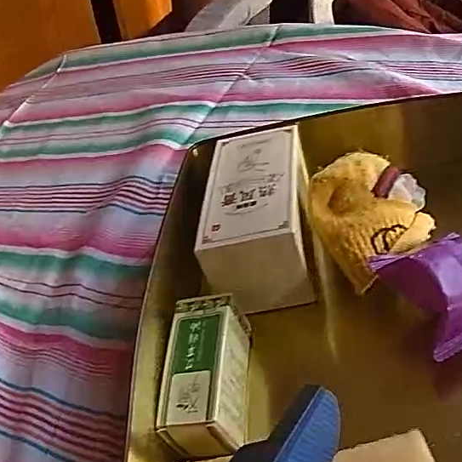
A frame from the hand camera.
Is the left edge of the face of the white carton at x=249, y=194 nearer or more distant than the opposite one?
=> More distant.
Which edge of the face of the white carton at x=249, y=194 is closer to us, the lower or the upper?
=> The lower edge.
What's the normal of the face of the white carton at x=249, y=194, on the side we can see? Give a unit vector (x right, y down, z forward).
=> [-0.32, -0.71, -0.63]
